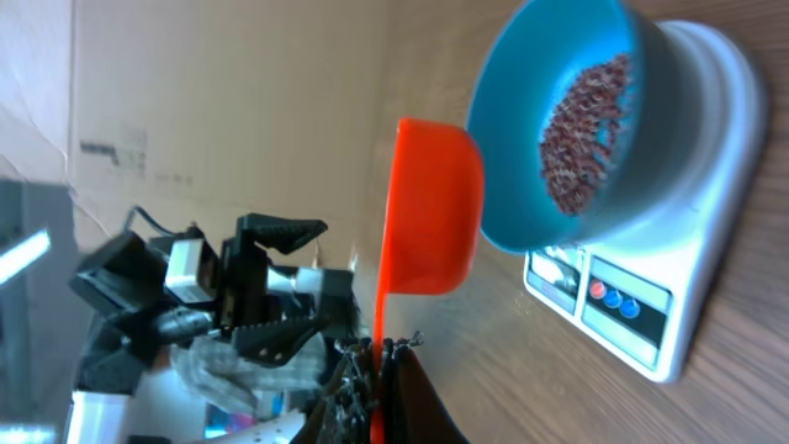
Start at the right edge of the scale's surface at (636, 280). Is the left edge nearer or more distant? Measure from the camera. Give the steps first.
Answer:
Normal (right, down, forward): x=-0.96, y=0.01, z=-0.28
Result: More distant
